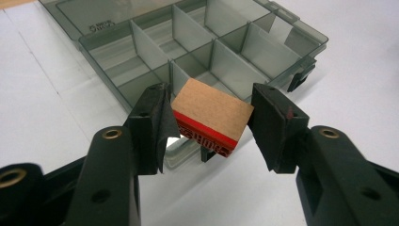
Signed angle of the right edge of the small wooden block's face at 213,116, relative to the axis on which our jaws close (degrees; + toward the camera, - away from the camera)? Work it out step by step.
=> Normal (right, down, forward): x=0.06, y=-0.43, z=-0.90
Line between the fingertips: x=1.00, y=0.00, z=0.00
Result: -4
